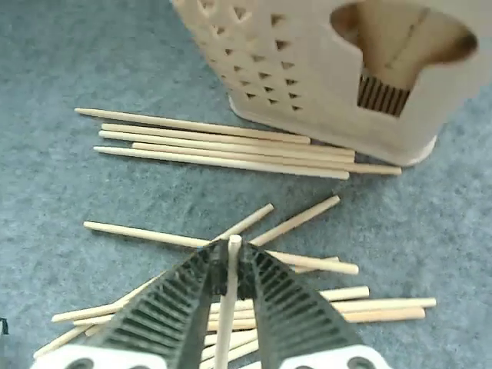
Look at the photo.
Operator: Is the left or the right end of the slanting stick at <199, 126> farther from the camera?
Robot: The left end
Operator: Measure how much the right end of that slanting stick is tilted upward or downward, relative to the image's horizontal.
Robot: Downward by 7 degrees
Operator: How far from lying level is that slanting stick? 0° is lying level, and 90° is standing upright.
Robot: 1 degree
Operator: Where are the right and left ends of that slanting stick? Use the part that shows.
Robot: <310, 140> and <74, 110>
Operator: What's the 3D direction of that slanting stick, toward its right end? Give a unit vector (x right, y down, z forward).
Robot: x=0.95, y=0.16, z=-0.27
